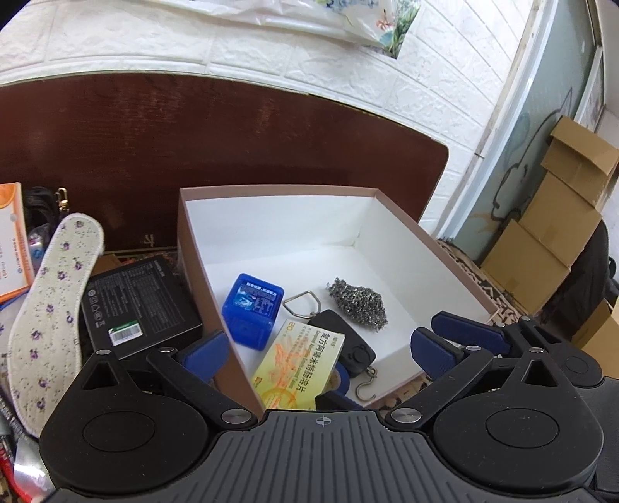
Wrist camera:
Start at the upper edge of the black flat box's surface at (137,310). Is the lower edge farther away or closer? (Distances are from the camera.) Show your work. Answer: Normal (right, down, forward): (0.30, -0.74, -0.60)
Result: Closer.
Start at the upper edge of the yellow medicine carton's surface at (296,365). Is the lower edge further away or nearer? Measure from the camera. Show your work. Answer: Normal (right, down, forward): (-0.01, -0.78, -0.63)
Result: Nearer.
